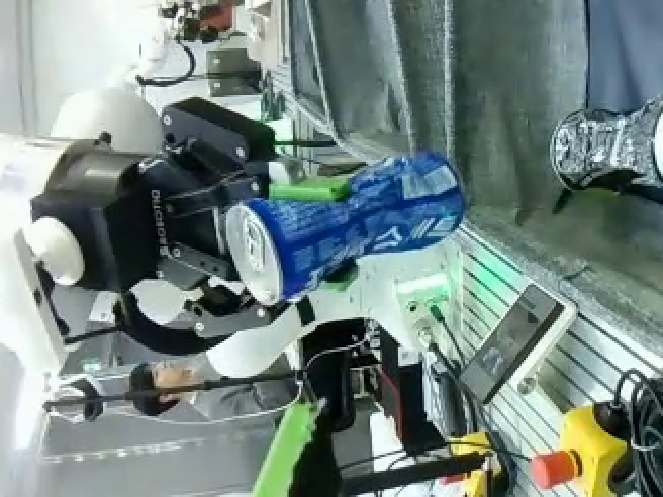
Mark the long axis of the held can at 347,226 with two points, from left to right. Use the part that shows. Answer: 236,271 and 458,181
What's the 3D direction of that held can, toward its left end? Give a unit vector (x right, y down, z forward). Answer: [-0.80, 0.34, -0.50]
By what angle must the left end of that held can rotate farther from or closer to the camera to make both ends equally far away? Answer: turn it farther from the camera by 33 degrees
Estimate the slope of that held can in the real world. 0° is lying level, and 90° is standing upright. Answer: 66 degrees
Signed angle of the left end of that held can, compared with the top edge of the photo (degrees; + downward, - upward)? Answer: 22
